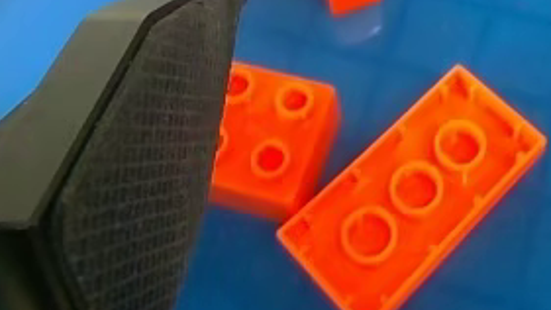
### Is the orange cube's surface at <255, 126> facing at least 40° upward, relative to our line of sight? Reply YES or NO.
NO

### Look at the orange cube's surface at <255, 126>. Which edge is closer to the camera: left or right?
Right

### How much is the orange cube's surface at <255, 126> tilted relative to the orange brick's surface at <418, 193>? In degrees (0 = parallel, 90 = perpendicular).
8°

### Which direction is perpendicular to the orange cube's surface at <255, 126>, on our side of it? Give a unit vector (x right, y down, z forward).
x=-0.22, y=-0.26, z=-0.94

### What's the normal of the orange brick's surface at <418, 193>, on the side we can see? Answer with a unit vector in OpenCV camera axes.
x=-0.11, y=-0.36, z=-0.93

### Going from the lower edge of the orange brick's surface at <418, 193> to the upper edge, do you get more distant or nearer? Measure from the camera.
More distant

